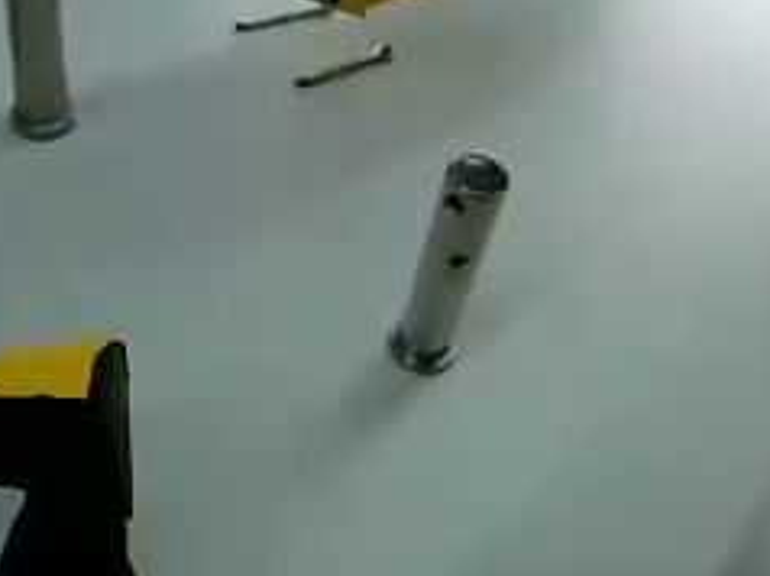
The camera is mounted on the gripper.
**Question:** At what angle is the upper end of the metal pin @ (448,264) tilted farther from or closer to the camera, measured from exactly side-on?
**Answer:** 47° closer to the camera

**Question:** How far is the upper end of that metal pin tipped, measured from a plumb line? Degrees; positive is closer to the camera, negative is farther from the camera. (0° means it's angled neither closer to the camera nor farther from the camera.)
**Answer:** 0

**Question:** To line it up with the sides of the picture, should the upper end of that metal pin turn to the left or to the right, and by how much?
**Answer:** Turn it 19° to the left

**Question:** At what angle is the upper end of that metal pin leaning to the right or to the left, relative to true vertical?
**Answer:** 1° to the right

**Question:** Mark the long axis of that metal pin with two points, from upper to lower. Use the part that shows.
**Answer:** (485,157) and (410,371)

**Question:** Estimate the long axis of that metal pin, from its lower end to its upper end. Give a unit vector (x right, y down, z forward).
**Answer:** x=0.17, y=-0.64, z=-0.75

